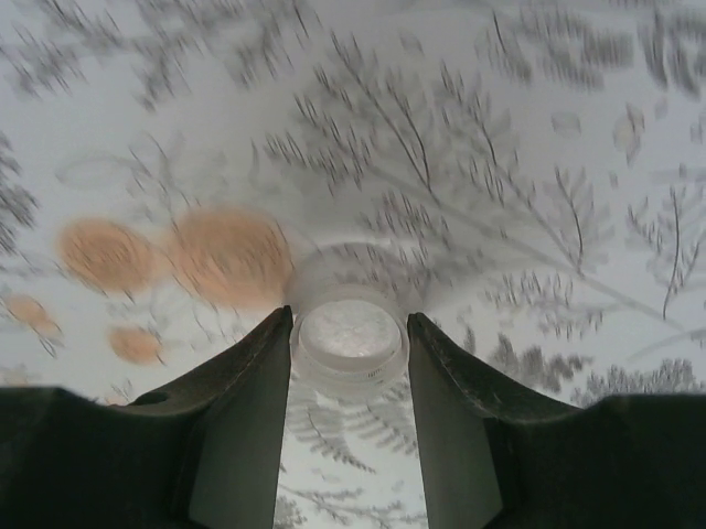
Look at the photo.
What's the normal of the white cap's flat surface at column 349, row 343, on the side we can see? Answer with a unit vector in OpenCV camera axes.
(-0.06, 0.46, -0.88)
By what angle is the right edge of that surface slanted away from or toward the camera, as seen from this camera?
5° toward the camera
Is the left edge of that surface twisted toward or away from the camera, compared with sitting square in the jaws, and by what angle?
3° away from the camera
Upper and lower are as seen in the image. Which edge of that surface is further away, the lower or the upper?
the lower edge
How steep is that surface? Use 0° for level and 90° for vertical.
7°
